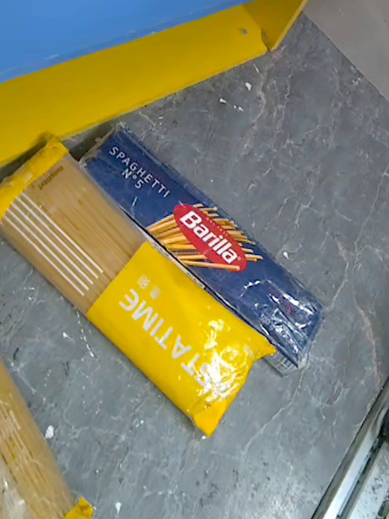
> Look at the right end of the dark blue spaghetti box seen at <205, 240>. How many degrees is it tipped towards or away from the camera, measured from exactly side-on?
0°
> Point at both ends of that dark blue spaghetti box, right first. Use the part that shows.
<317, 345> and <98, 140>
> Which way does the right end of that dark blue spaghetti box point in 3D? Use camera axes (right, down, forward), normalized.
(0.76, 0.65, 0.01)
